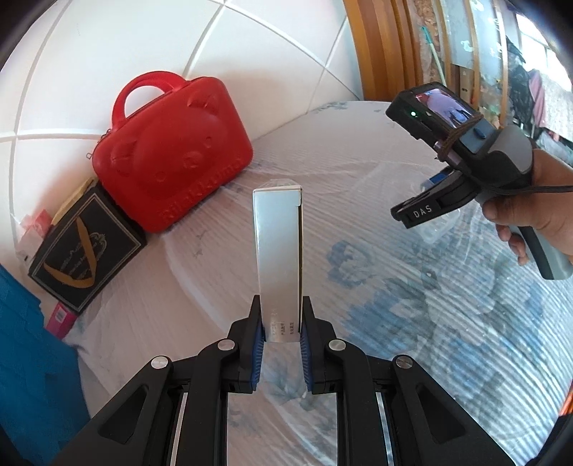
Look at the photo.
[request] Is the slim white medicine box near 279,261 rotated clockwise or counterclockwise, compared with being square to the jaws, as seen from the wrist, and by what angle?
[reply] CCW by 1°
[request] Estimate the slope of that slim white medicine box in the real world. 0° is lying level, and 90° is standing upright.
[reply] 49°
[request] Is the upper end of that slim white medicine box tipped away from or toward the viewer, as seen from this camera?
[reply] toward
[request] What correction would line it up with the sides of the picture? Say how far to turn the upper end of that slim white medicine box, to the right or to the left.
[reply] turn it right by 1°
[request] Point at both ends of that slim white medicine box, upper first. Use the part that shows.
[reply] 278,180 and 281,343
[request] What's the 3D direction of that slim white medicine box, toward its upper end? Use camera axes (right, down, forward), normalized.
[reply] x=-0.01, y=-0.99, z=-0.16
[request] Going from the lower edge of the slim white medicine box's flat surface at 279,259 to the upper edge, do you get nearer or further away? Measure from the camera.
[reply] nearer
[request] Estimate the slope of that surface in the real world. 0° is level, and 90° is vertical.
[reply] 52°
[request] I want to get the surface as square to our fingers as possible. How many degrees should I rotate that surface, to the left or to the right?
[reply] turn it right by 4°
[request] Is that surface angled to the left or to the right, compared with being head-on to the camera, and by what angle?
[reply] left by 4°
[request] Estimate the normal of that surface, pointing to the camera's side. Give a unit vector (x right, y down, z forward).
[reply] x=-0.03, y=0.16, z=-0.99
